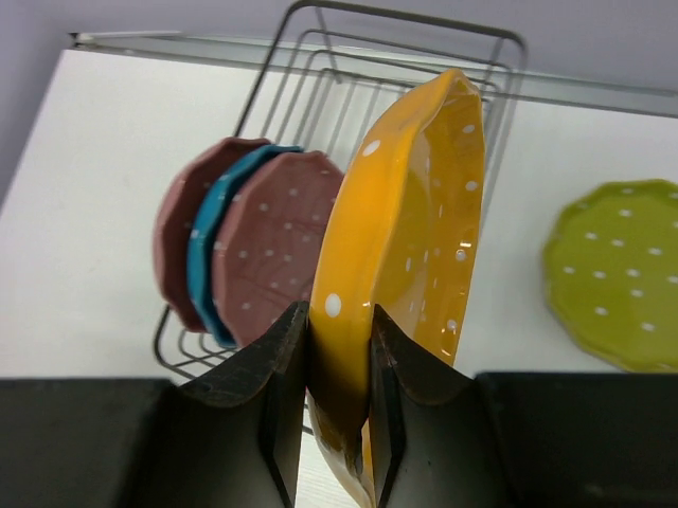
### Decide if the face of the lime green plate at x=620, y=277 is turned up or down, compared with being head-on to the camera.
up

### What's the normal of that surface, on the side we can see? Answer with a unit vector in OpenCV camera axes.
[-0.18, -0.22, -0.96]

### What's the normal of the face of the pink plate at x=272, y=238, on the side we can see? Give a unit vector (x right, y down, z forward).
[0.80, 0.19, -0.56]

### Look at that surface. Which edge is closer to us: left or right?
the left edge

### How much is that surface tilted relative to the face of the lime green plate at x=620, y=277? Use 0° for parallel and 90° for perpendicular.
70°

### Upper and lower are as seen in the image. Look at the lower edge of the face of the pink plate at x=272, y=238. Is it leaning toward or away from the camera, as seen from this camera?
away from the camera

